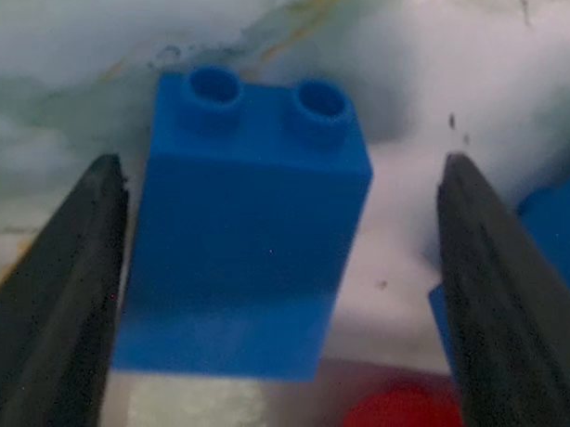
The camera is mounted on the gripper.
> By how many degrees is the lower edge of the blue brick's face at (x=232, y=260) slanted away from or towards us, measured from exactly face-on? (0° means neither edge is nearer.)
away by 49°
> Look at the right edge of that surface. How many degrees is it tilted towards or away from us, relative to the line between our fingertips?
away by 5°
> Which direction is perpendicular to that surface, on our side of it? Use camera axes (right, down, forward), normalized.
x=0.10, y=0.72, z=-0.68
